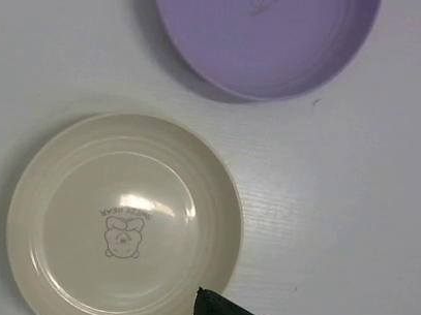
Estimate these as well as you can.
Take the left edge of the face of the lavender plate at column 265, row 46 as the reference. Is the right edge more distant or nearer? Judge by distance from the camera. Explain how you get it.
Normal (right, down, forward): (0.42, -0.09, -0.90)
Result: more distant
